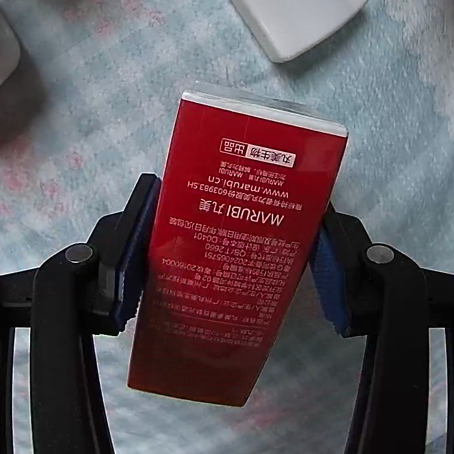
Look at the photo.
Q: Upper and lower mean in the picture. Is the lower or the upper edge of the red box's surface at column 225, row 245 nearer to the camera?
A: the upper edge
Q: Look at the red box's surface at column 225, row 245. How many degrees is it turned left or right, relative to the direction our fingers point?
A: 0°
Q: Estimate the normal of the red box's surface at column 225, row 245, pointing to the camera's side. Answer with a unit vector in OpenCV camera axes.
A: [0.00, 0.41, -0.91]
